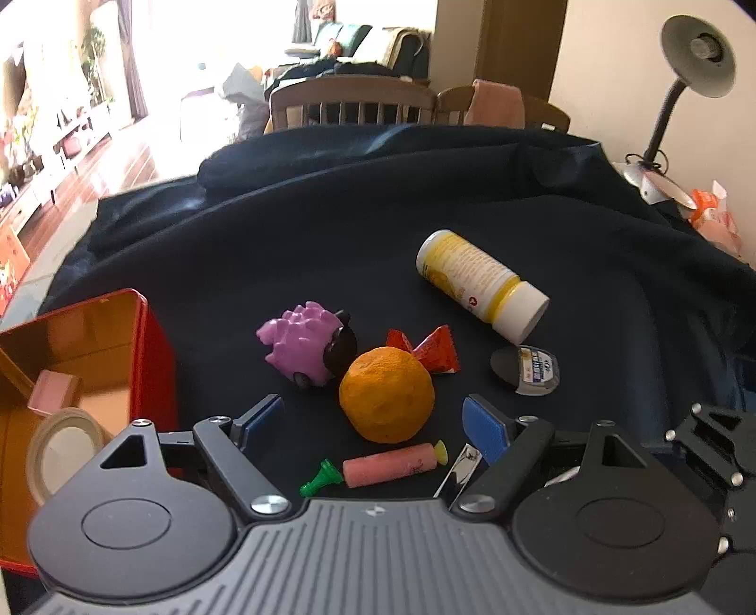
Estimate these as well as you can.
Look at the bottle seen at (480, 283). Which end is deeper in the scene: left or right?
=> left
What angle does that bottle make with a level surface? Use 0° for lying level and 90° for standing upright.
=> 1 degree
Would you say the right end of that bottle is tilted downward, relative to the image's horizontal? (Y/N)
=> Y
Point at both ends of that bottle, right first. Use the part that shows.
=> (535, 325) and (423, 243)
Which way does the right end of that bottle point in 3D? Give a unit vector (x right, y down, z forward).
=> x=0.66, y=0.58, z=-0.47
